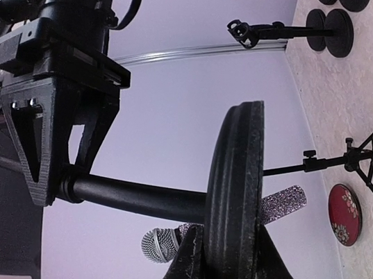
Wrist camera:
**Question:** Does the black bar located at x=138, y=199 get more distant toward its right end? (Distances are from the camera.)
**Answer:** nope

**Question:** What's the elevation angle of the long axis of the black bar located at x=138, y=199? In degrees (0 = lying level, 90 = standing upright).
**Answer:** 75°

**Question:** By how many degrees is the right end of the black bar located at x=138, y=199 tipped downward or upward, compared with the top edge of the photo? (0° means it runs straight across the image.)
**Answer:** 12° downward

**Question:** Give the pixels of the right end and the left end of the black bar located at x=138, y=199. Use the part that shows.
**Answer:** x=205, y=211 and x=72, y=183

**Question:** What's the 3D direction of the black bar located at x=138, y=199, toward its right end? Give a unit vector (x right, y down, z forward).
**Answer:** x=0.95, y=0.08, z=-0.32

